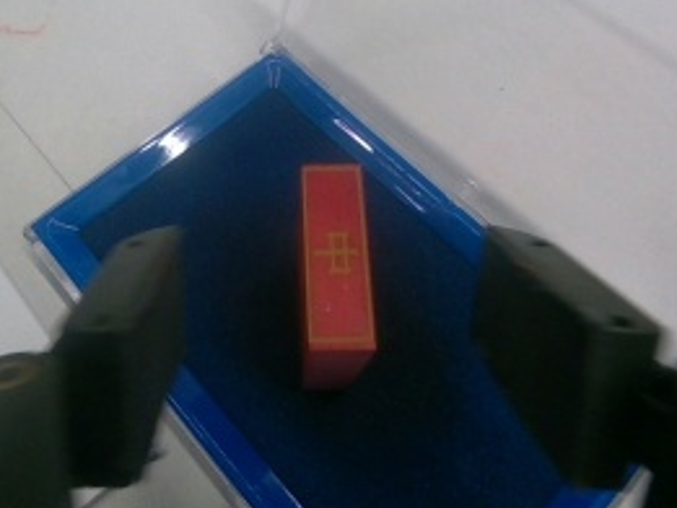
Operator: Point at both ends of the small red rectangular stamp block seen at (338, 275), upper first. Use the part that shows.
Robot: (331, 166) and (344, 387)
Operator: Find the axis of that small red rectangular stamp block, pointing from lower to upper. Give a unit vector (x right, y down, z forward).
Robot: (-0.05, -0.94, 0.34)
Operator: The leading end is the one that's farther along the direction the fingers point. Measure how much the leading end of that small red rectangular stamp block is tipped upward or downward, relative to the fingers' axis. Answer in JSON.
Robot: {"direction": "up", "degrees": 50}
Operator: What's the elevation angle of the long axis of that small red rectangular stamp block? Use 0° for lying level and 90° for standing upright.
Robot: 1°
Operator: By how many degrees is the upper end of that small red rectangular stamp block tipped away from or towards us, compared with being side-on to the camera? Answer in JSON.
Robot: {"direction": "away", "degrees": 19}
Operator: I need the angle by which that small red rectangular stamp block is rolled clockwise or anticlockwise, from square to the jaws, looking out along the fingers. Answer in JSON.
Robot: {"direction": "anticlockwise", "degrees": 1}
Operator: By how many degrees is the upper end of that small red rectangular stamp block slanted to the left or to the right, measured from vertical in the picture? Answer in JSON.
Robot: {"direction": "left", "degrees": 3}
